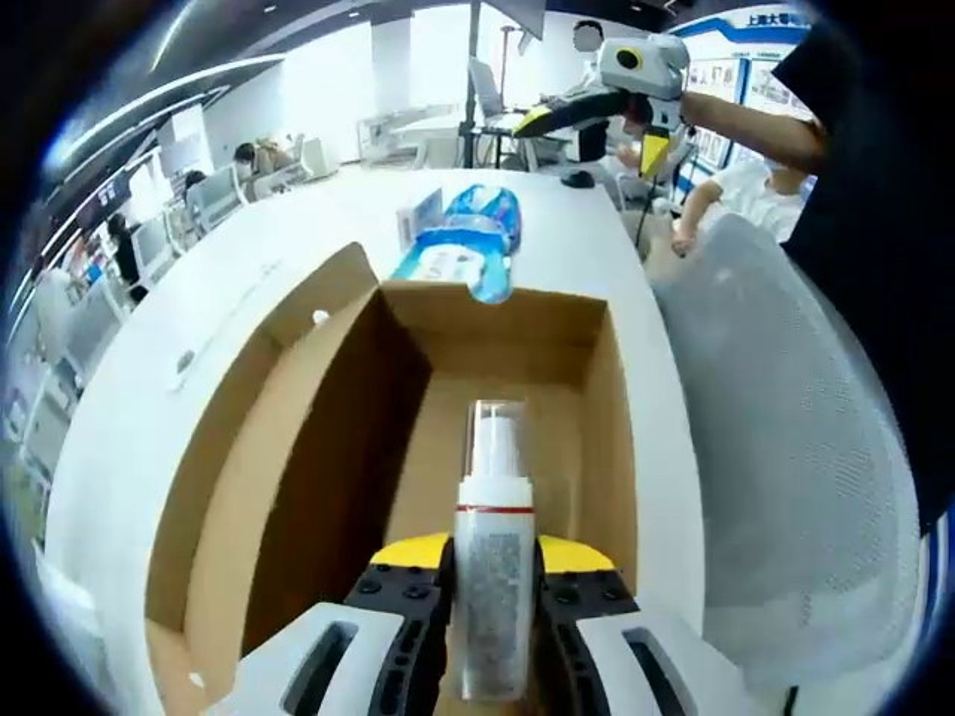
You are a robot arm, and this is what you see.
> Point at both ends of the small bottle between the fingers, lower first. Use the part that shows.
column 492, row 701 and column 496, row 401
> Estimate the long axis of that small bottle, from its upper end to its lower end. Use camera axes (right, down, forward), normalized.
[-0.04, 0.83, -0.56]
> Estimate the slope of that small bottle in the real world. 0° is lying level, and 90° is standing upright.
8°
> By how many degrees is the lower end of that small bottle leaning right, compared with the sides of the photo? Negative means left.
-1
